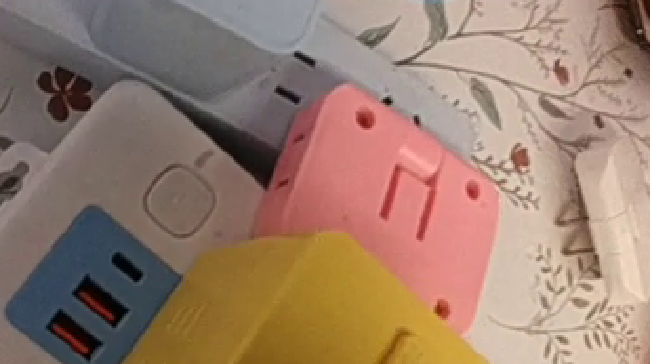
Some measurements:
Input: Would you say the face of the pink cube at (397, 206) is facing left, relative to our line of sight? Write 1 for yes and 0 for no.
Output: 0
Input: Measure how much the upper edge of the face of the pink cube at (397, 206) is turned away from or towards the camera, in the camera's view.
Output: away from the camera by 12 degrees
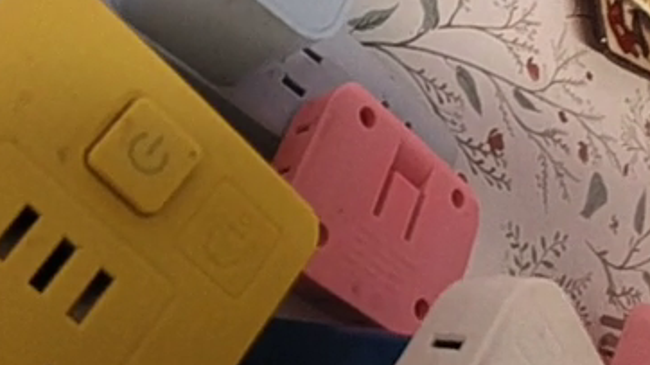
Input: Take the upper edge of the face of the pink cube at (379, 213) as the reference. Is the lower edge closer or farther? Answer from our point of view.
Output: closer
